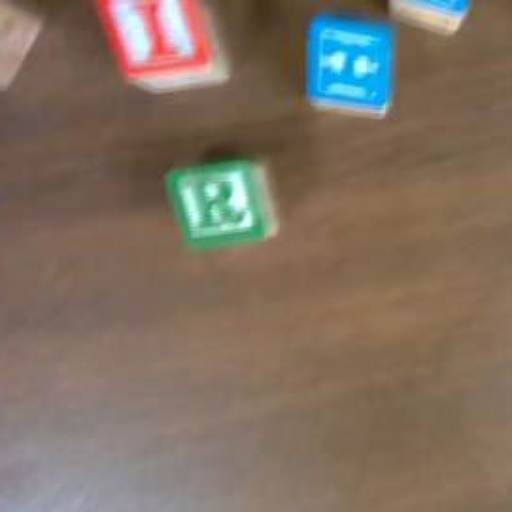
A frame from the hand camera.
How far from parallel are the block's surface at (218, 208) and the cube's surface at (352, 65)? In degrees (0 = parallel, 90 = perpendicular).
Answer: 1°
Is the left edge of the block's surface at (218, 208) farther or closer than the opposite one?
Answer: farther
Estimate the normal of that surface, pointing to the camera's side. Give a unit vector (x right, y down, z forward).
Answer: (-0.18, 0.11, -0.98)
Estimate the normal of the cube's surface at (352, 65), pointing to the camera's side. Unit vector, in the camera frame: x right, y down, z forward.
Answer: (-0.20, 0.10, -0.97)
